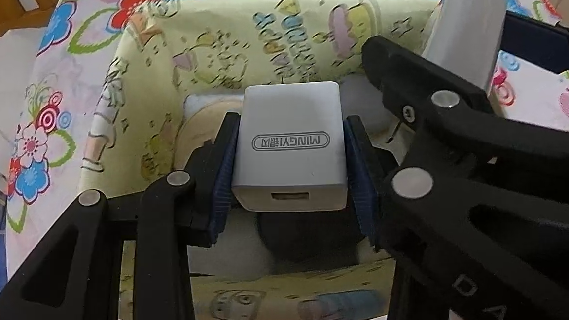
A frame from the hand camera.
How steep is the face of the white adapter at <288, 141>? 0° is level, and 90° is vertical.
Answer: 8°
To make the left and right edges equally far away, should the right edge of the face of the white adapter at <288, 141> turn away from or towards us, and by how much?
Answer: Turn it away from us by 6°
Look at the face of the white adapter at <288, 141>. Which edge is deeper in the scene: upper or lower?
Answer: Upper
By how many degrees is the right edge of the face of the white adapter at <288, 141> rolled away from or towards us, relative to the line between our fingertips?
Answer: Towards by 6°
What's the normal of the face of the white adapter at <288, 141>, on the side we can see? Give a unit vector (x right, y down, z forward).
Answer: [-0.11, -0.37, -0.92]
